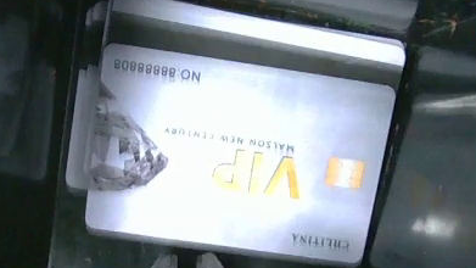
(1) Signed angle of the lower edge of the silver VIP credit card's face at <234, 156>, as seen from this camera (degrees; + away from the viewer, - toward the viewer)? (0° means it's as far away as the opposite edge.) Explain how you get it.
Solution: Normal (right, down, forward): x=0.12, y=0.03, z=-0.99
Result: 4
